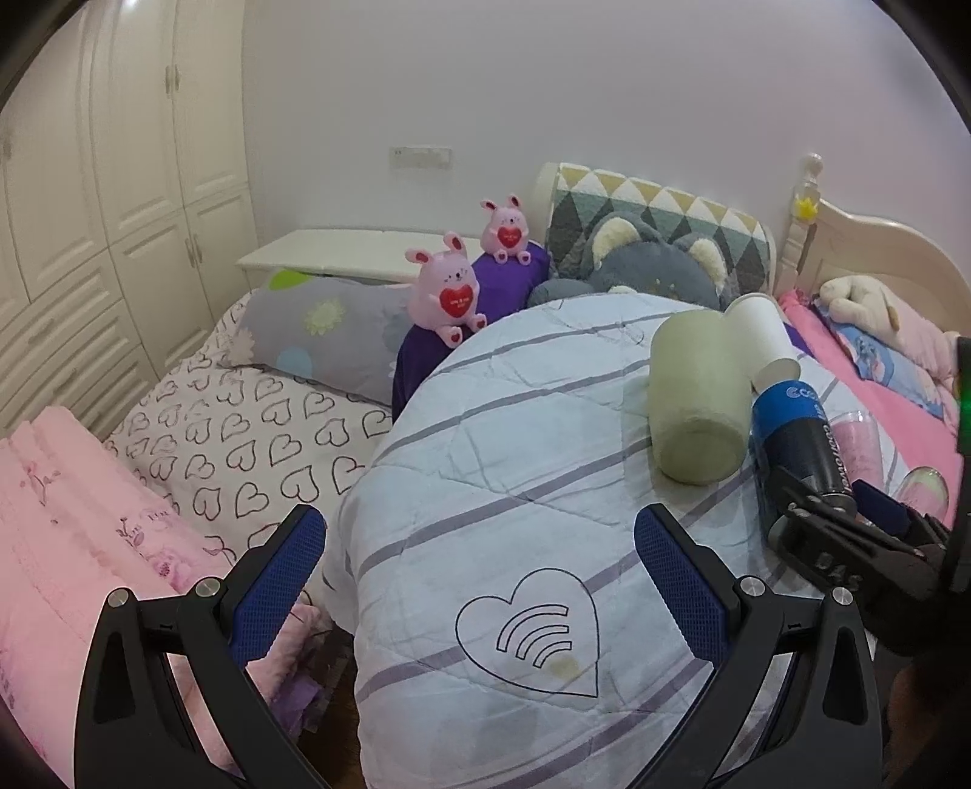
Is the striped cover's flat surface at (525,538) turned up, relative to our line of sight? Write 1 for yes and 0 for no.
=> 1
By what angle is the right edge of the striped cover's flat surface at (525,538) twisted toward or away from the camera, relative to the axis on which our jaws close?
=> away by 2°
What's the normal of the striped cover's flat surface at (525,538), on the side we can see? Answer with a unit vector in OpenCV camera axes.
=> (0.06, -0.76, -0.65)
